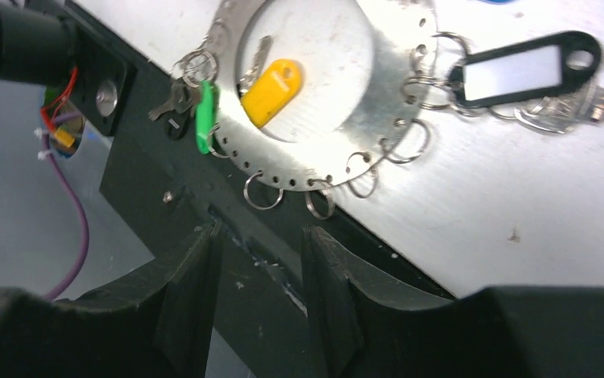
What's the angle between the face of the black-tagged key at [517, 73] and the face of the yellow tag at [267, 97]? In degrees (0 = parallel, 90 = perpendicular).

4°

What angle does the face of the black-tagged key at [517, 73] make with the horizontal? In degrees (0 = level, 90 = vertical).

4°

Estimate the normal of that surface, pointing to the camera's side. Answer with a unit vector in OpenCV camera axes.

x=-0.49, y=0.15, z=-0.86

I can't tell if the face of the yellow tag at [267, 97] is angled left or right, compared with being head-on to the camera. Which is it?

left

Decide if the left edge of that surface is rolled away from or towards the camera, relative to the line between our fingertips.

away from the camera

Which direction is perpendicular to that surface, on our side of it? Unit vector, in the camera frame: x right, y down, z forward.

x=-0.45, y=0.21, z=-0.87

